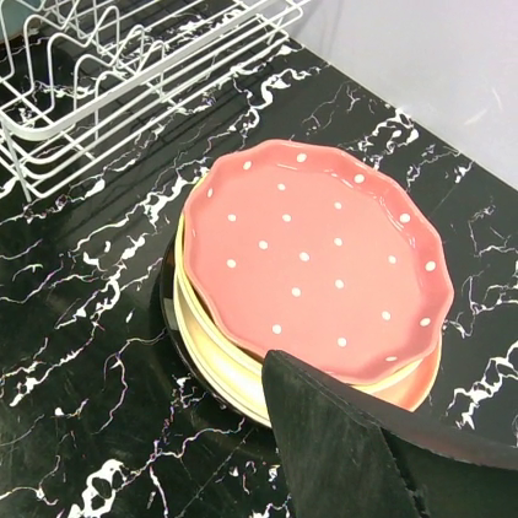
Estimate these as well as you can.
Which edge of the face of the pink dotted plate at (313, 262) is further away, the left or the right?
the right edge
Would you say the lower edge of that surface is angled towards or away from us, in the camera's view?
towards
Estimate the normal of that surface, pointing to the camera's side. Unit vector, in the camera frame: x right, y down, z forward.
(0.32, -0.48, -0.82)
